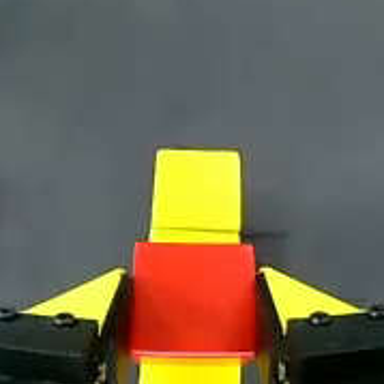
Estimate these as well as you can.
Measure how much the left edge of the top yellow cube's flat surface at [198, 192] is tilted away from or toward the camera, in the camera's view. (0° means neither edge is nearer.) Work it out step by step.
Normal (right, down, forward): x=-0.03, y=-0.39, z=-0.92
Result: Away by 1°
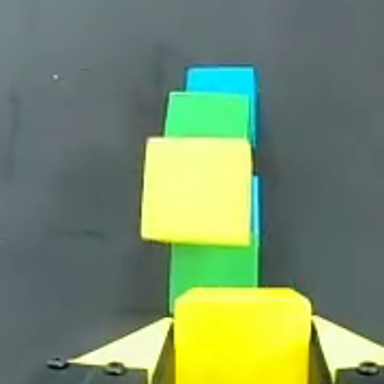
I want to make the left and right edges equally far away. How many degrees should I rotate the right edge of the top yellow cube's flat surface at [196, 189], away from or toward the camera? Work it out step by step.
Normal (right, down, forward): x=-0.13, y=-0.10, z=-0.99
Result: Turn it away from the camera by 7°
